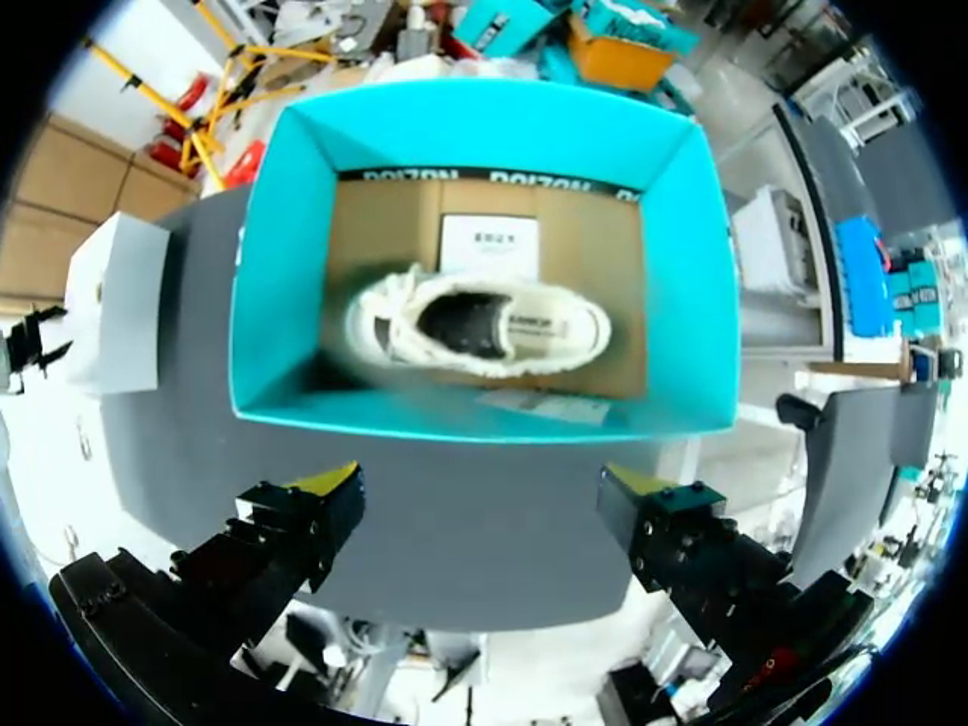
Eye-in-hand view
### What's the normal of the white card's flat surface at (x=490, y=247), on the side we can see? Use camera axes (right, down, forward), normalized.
x=0.00, y=0.05, z=-1.00

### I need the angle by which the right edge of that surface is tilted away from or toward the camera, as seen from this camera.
Away by 1°.

